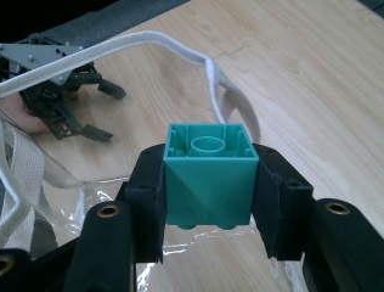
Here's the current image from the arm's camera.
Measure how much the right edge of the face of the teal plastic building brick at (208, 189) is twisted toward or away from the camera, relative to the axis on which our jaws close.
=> 1 deg toward the camera.
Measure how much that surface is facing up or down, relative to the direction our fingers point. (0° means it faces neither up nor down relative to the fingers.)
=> 1 deg down.
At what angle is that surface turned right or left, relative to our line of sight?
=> 5 deg right.
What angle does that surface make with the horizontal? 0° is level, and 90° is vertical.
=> 46 deg.
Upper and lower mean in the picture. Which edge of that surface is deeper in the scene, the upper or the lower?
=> The lower edge.
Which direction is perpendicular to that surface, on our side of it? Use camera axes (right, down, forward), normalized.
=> (0.01, 0.33, -0.95)
